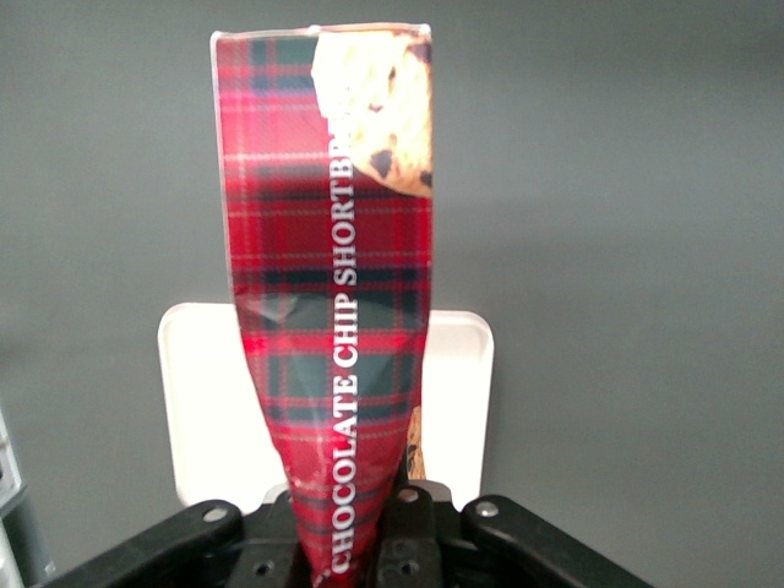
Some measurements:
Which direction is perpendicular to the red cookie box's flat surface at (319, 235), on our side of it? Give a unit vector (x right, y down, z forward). x=0.00, y=0.06, z=-1.00
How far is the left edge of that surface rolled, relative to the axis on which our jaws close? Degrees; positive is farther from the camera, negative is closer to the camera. 0
